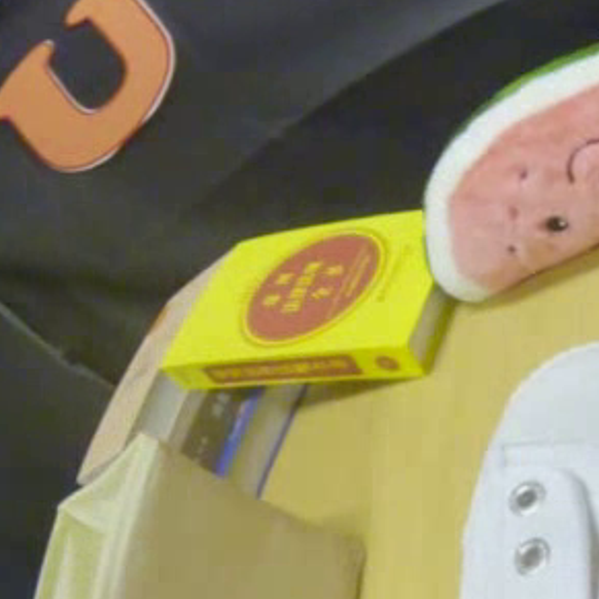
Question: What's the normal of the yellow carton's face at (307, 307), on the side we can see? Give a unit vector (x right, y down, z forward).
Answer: x=-0.48, y=-0.67, z=-0.57

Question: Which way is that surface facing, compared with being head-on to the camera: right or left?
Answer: left

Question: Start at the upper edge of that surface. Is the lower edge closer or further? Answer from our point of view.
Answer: closer

